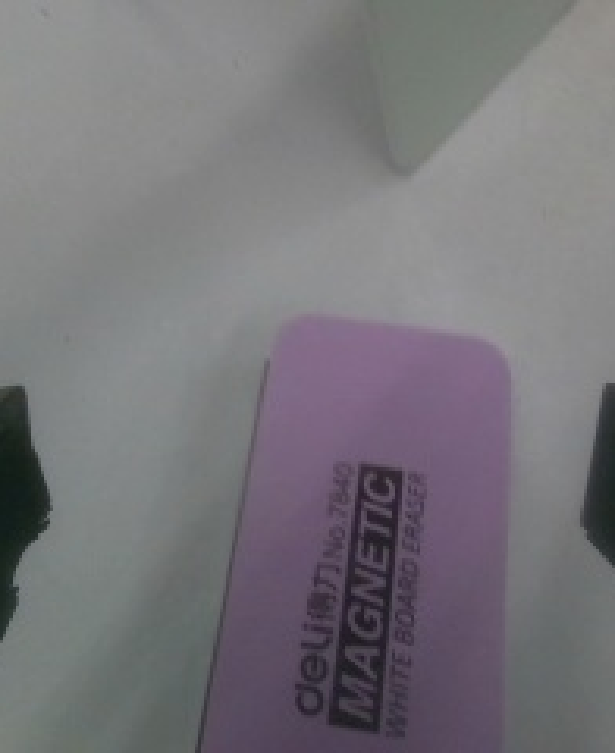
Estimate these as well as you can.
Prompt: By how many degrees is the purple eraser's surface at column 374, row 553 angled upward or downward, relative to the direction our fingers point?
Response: Upward by 44 degrees

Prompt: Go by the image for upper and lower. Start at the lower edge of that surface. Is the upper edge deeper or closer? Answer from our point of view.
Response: Deeper

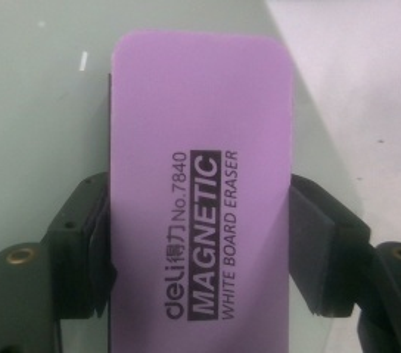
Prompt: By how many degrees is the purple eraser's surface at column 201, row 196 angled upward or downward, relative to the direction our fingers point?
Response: Upward by 19 degrees

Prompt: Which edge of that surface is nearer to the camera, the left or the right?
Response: The left edge

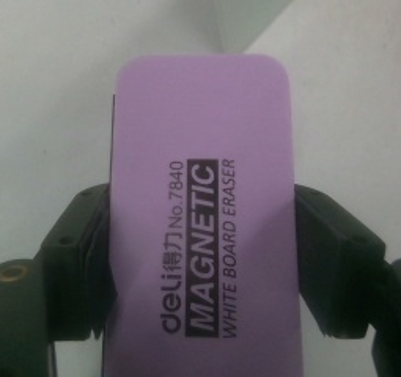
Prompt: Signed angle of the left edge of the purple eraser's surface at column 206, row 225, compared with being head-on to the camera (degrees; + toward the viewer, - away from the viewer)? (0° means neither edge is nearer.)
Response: 6

